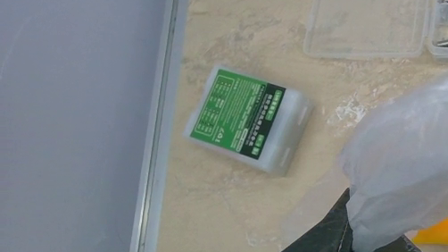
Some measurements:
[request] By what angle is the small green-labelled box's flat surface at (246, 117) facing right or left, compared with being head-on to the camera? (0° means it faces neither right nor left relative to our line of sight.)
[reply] 28 deg left
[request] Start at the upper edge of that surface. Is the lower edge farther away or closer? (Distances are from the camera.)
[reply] closer
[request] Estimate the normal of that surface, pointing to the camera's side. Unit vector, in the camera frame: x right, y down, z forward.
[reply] (-0.50, -0.26, -0.83)
